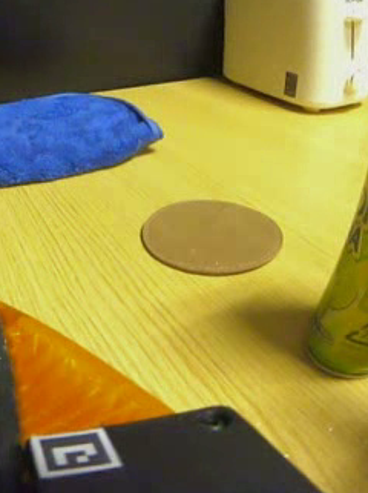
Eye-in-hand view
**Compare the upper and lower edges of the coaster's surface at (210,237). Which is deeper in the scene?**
Upper.

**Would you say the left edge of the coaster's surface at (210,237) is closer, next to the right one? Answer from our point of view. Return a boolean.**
True

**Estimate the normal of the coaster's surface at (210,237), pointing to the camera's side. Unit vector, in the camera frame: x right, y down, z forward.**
x=0.10, y=-0.81, z=-0.57

